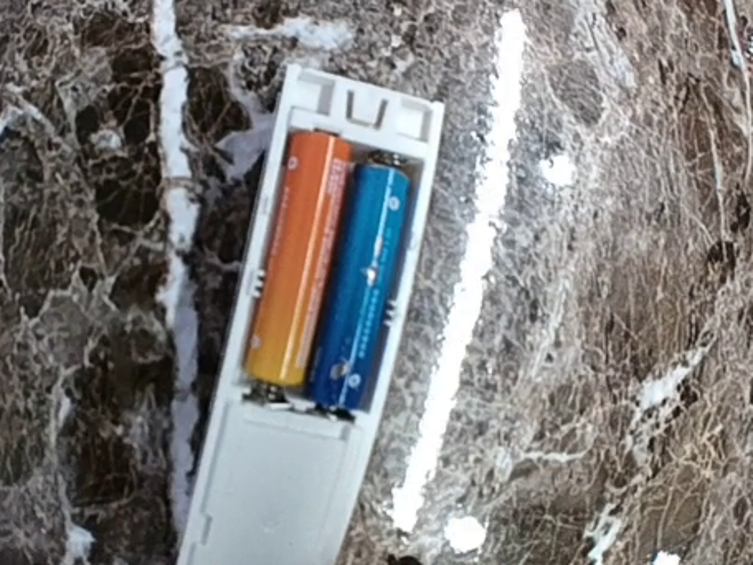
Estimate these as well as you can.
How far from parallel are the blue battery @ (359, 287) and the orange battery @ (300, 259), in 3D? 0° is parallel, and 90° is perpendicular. 1 degree
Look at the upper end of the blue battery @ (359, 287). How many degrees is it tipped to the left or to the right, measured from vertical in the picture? Right by 12 degrees
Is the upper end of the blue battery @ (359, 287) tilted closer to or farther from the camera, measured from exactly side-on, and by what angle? Farther by 1 degree
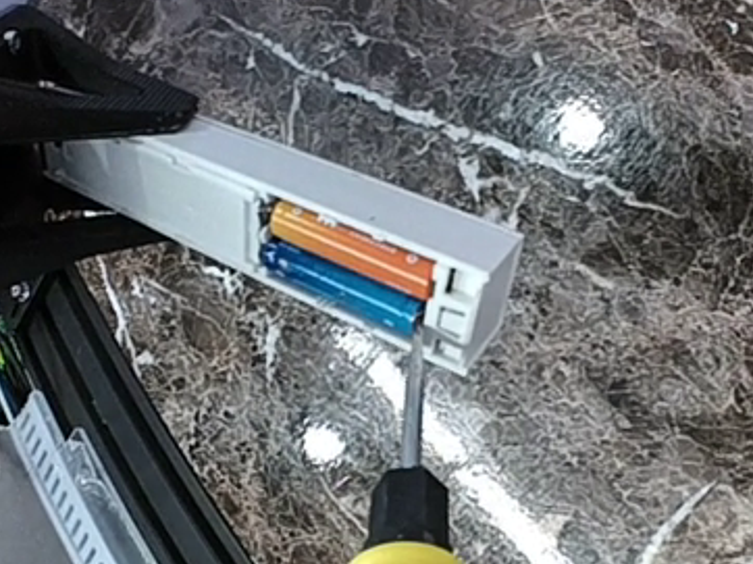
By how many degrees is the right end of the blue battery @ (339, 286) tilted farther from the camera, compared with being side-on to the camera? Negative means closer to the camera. -26
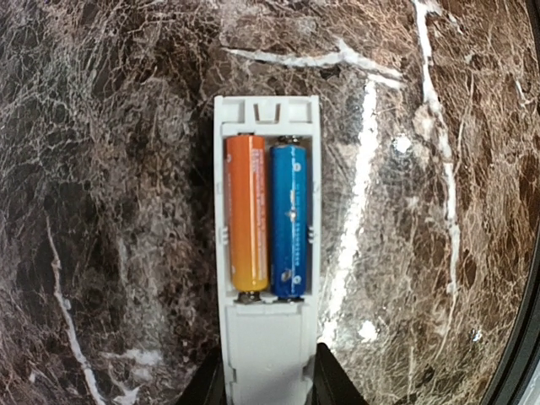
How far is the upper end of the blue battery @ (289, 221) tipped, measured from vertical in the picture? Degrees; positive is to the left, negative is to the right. 0
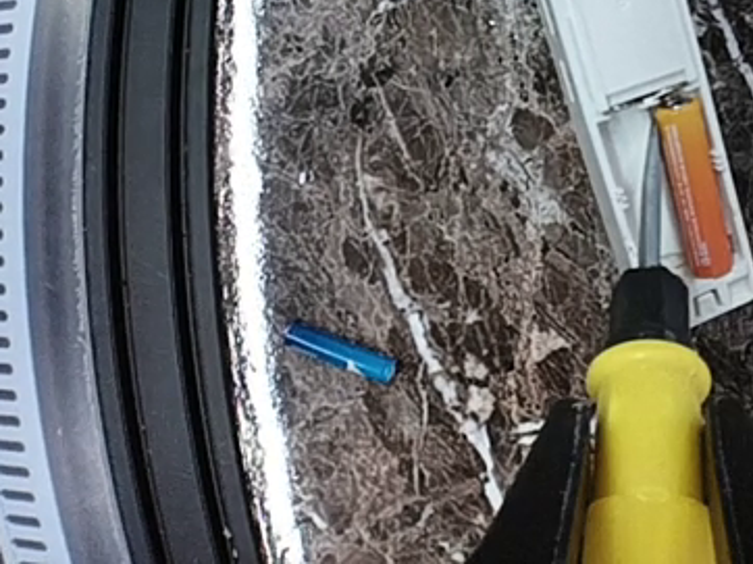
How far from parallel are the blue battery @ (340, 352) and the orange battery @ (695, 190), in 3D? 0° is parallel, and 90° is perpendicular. 55 degrees
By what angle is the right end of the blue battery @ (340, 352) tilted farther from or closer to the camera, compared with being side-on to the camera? Closer by 6 degrees
